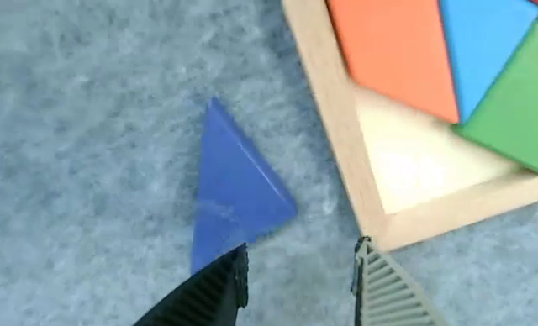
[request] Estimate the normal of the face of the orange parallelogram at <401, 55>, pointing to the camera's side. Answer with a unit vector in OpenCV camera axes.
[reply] (0.02, 0.41, -0.91)
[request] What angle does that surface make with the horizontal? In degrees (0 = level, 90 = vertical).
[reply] 1°
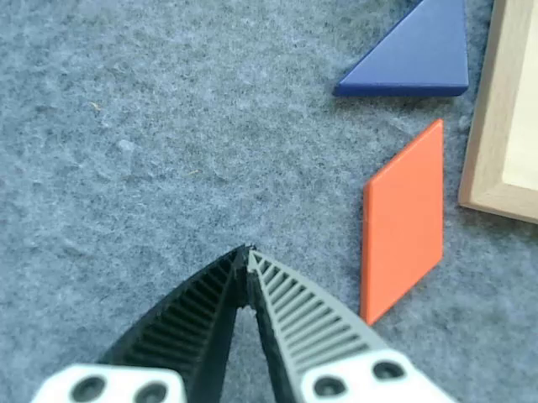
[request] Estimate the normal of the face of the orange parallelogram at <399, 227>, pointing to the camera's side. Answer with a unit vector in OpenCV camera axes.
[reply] (0.03, -0.07, -1.00)
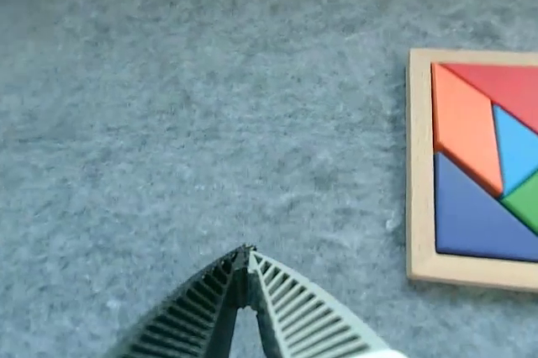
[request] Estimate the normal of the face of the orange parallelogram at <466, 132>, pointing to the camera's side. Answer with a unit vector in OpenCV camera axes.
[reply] (-0.10, -0.45, -0.89)
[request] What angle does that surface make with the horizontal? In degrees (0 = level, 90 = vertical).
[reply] 1°
